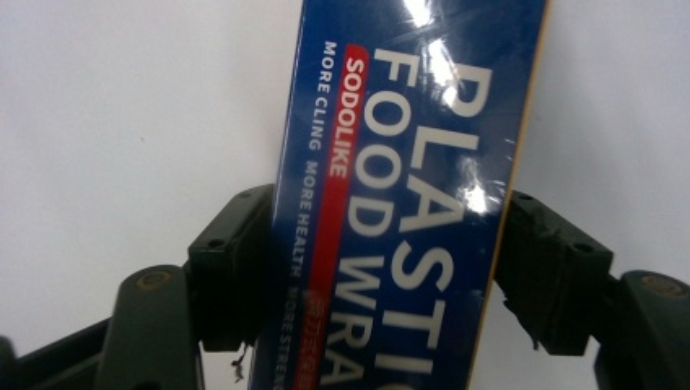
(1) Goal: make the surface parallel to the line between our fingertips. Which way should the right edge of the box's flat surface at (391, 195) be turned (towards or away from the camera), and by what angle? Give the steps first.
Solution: Normal (right, down, forward): x=0.00, y=0.09, z=-1.00
Line between the fingertips: x=1.00, y=0.01, z=0.01
Result: turn it away from the camera by 1°
